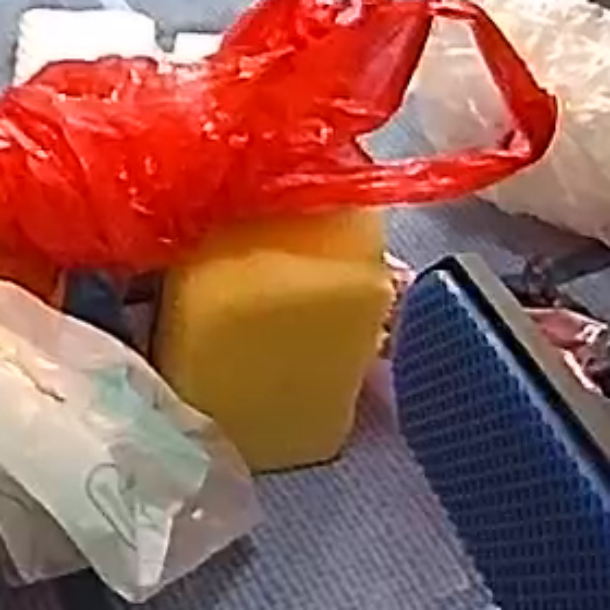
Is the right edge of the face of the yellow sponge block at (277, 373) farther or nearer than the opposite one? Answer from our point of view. Farther.
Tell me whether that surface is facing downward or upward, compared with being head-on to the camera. Downward.
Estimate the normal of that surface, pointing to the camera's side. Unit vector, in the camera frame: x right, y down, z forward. x=0.32, y=0.63, z=-0.71
